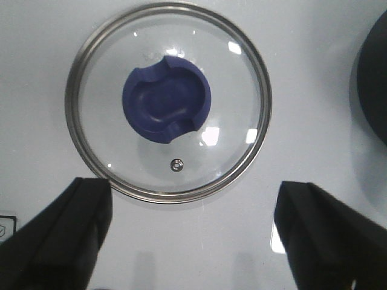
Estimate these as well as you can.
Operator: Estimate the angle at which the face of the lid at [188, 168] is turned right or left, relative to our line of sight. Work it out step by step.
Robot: Normal (right, down, forward): x=0.01, y=0.06, z=-1.00
Result: 0°
